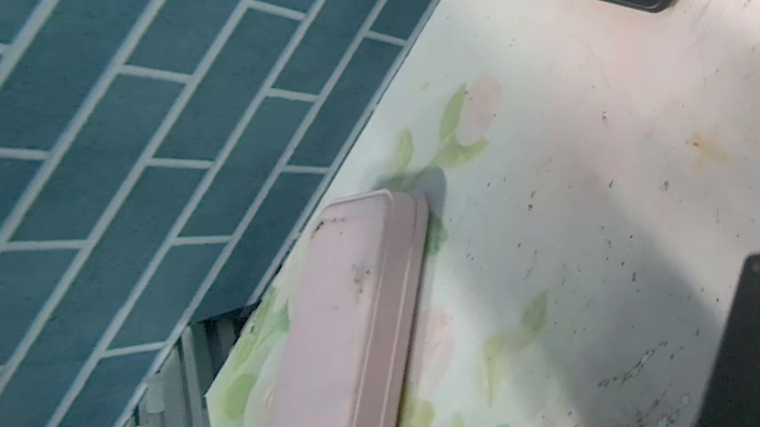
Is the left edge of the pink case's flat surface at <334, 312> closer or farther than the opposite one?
Farther.
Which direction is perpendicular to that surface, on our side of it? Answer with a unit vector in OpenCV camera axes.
x=-0.86, y=-0.10, z=-0.50
